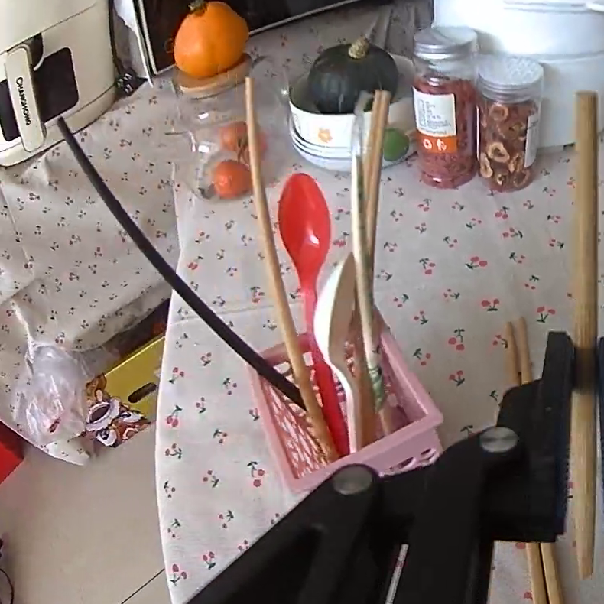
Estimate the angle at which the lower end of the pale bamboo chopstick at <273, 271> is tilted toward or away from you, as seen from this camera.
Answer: 11° away from me
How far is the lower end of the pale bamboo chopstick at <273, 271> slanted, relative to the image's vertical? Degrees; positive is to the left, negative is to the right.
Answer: -12
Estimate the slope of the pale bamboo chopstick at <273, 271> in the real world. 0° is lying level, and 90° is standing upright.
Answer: 56°
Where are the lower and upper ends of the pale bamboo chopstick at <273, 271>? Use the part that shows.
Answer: <333, 460> and <249, 75>
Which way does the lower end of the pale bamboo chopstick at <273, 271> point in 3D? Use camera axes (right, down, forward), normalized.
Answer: x=0.23, y=0.95, z=0.23
